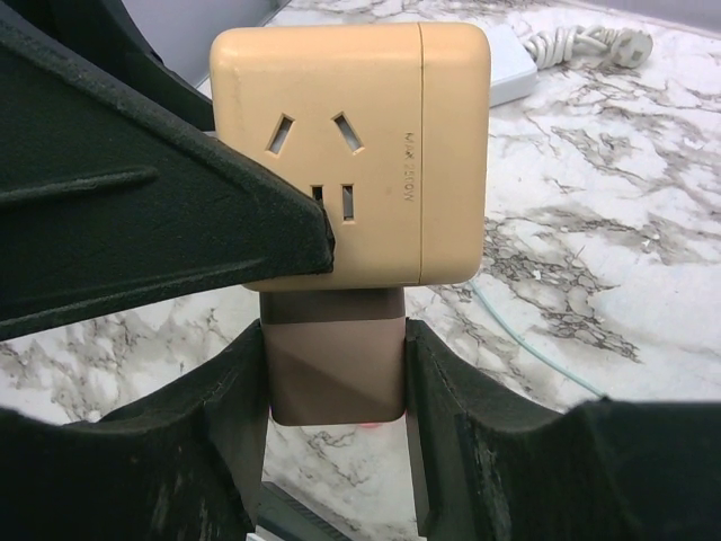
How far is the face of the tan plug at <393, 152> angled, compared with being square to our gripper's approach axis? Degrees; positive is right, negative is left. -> 0
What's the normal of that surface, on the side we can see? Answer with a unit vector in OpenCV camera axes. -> (-0.01, 0.27, -0.96)
